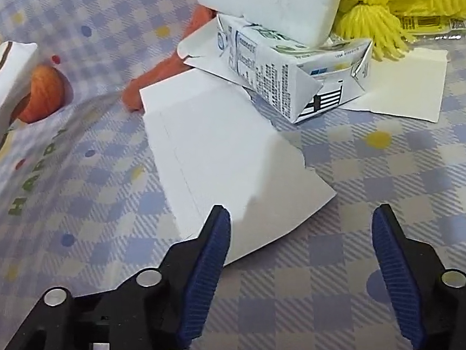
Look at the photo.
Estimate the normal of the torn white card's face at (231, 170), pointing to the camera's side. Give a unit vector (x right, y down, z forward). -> [-0.23, -0.67, -0.71]
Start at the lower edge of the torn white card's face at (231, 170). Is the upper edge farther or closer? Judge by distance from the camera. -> Farther
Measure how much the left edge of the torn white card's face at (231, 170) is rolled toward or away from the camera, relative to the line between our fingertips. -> Away by 6 degrees
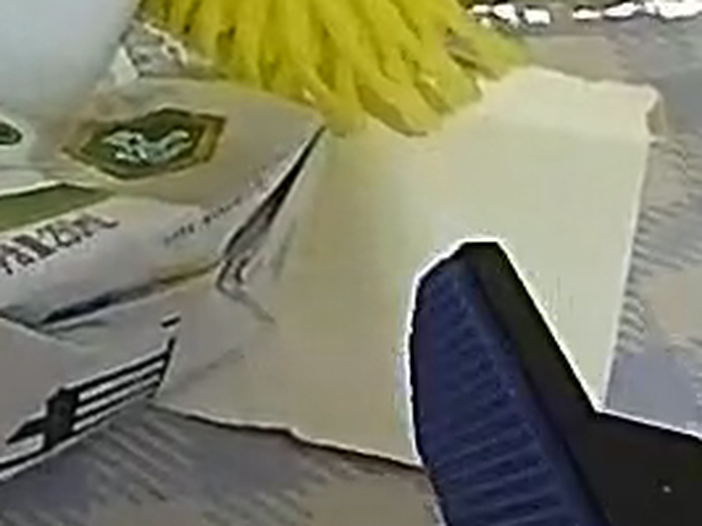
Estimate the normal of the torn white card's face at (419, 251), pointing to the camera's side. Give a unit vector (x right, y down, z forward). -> [0.11, -0.65, -0.75]
